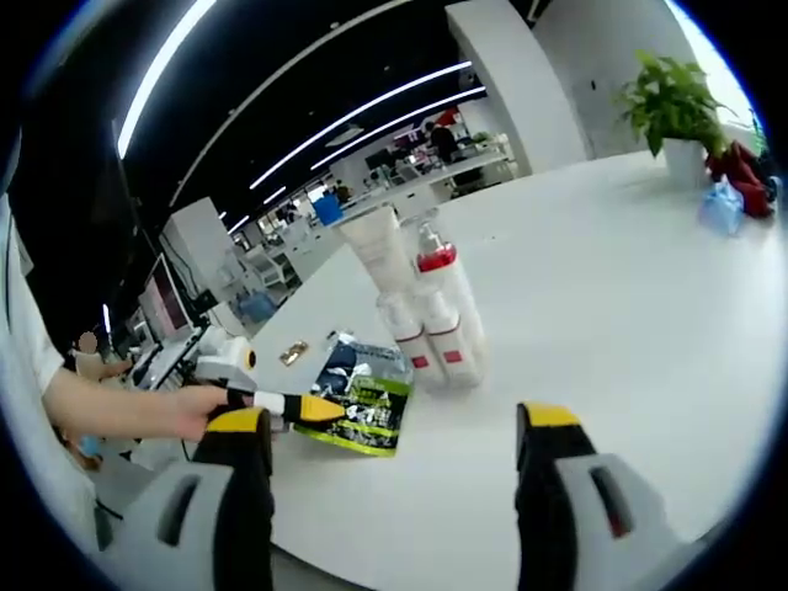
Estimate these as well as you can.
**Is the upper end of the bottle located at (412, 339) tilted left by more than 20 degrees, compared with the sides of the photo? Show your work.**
Ends: upper (386, 292); lower (437, 386)
Result: Yes.

